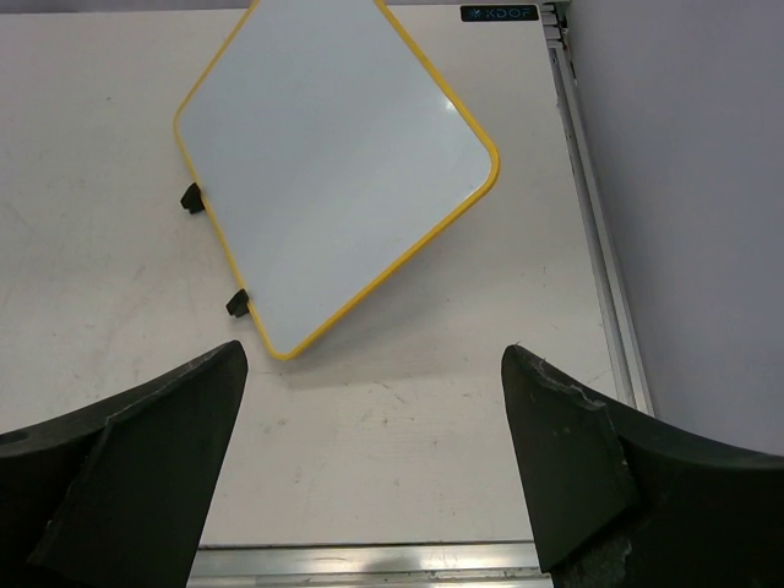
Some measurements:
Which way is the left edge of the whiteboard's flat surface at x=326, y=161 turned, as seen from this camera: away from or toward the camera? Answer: Away
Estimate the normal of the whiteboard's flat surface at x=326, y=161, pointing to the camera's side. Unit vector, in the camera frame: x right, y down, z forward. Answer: (-0.54, -0.07, -0.84)
